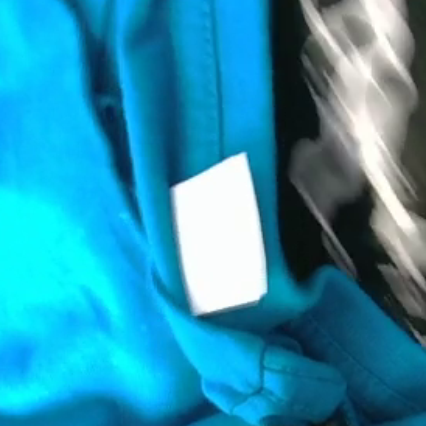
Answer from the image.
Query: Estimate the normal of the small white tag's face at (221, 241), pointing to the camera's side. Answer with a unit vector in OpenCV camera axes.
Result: [-0.56, 0.05, -0.83]
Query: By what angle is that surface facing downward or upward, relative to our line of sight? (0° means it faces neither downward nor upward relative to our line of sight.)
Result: Downward by 6 degrees
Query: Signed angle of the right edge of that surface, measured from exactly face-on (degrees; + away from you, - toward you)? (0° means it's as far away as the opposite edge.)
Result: -34
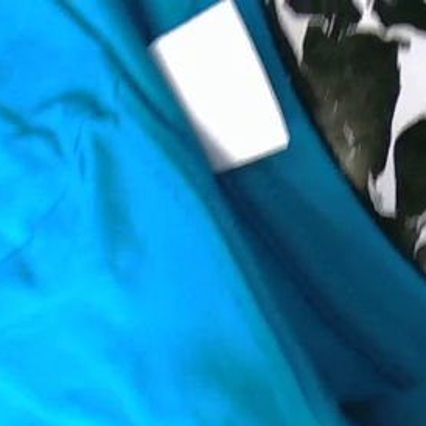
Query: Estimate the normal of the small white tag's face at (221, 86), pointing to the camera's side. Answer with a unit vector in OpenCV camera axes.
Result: [-0.44, 0.33, -0.84]
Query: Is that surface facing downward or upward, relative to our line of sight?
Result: Downward
